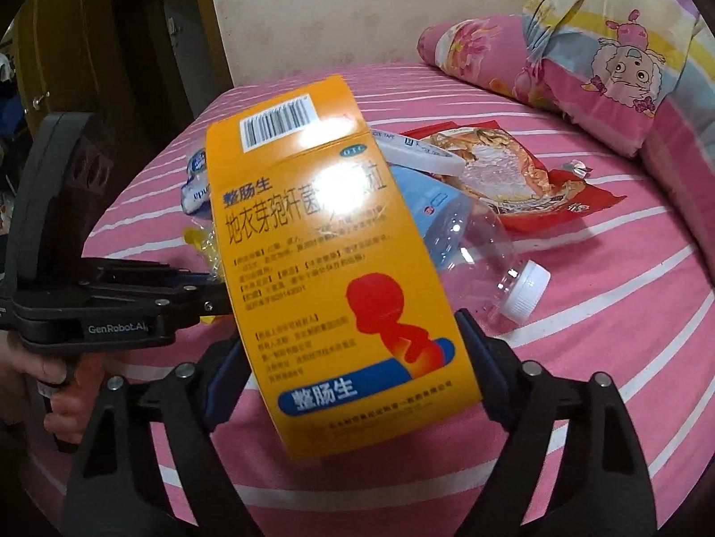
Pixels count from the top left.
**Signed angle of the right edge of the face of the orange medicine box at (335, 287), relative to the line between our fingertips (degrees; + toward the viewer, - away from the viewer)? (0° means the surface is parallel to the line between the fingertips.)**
1

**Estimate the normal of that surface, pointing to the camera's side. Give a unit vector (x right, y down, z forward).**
x=-0.02, y=-0.17, z=-0.99

